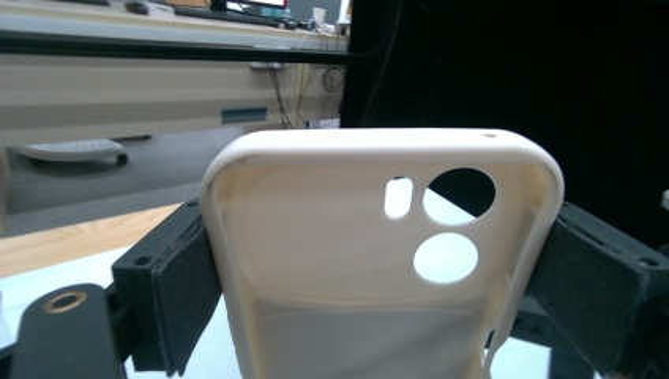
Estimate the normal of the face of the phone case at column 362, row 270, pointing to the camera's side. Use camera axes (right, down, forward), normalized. (0.05, 0.39, -0.92)
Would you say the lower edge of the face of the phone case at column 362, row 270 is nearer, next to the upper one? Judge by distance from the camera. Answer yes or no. No.
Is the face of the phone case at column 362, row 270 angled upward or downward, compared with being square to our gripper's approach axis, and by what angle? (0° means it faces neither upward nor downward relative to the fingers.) Downward by 4 deg.
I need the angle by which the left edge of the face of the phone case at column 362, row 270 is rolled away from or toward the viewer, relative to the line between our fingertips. Toward the viewer by 3 deg.
